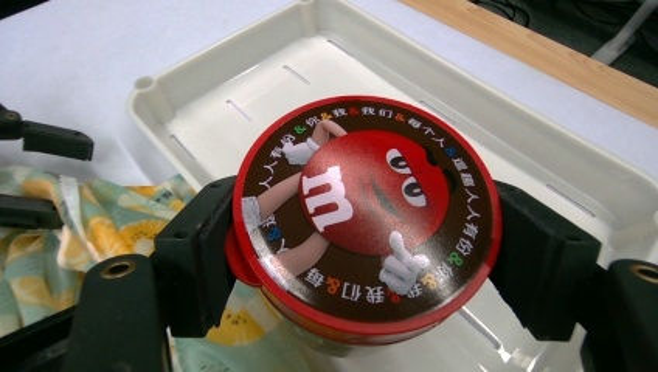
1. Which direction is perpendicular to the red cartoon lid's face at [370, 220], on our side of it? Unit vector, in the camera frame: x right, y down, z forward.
(0.03, -0.49, -0.87)
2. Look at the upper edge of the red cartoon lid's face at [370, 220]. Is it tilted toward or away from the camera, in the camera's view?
Away from the camera
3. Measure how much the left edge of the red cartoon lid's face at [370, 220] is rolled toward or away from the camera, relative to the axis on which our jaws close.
1° toward the camera
